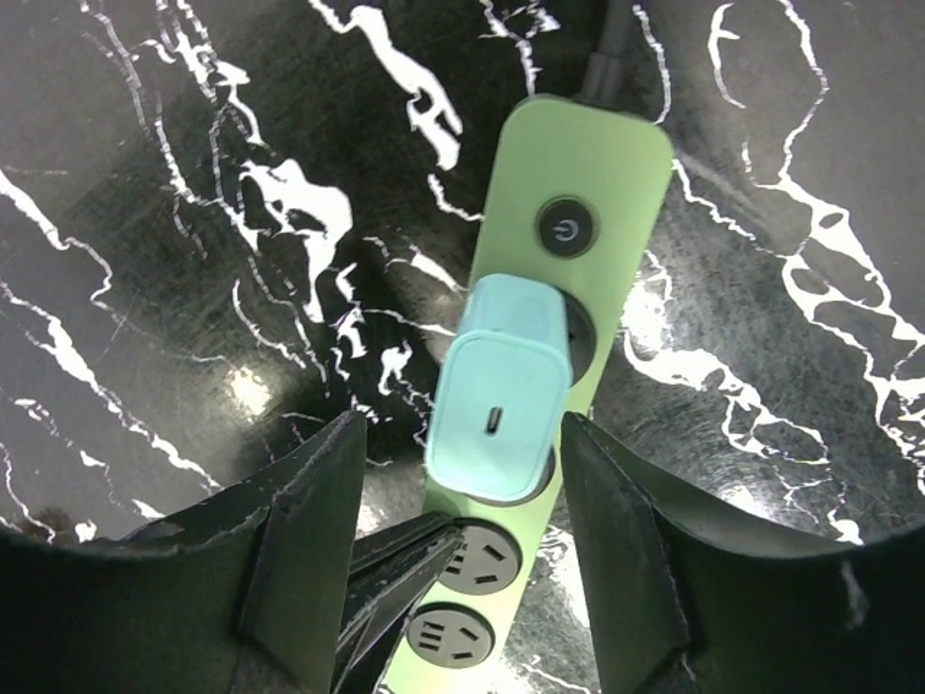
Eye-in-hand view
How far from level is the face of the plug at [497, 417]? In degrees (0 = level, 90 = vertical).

4°

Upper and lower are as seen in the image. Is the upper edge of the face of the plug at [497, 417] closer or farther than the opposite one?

Closer

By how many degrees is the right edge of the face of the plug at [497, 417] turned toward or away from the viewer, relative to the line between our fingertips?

4° toward the viewer

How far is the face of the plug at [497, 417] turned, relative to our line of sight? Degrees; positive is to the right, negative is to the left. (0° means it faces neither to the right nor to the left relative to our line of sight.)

-2

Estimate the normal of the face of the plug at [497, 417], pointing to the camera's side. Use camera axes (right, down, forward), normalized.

x=-0.08, y=0.37, z=-0.92

